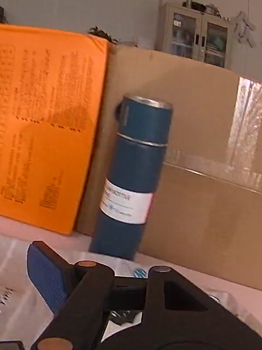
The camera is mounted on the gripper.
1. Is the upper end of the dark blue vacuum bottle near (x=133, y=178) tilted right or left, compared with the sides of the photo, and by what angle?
14 degrees right.
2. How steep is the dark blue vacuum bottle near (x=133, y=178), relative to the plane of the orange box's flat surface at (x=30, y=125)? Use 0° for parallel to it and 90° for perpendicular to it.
2 degrees.
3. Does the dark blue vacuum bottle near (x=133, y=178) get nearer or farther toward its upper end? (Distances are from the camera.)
Nearer.
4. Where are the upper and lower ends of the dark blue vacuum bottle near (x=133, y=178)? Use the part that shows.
(x=150, y=98) and (x=109, y=258)
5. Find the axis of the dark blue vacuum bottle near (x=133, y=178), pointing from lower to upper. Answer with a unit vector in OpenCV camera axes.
(0.25, -0.93, -0.28)
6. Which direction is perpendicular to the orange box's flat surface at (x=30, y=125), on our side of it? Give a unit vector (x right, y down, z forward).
(-0.02, 0.24, -0.97)
